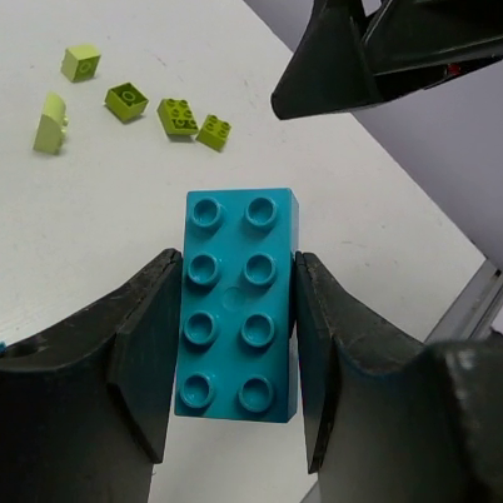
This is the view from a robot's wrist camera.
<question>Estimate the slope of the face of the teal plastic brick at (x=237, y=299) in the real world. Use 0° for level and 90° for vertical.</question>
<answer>44 degrees.</answer>
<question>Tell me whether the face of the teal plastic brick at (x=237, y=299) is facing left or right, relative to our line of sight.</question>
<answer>Left.</answer>
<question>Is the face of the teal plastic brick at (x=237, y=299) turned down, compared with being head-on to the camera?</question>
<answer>No.</answer>
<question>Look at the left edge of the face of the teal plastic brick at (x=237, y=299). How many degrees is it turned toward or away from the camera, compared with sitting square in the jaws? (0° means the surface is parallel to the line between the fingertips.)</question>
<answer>Away by 9 degrees.</answer>
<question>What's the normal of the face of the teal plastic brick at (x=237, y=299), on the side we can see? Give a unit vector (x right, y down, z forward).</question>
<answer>x=-0.18, y=-0.23, z=-0.95</answer>
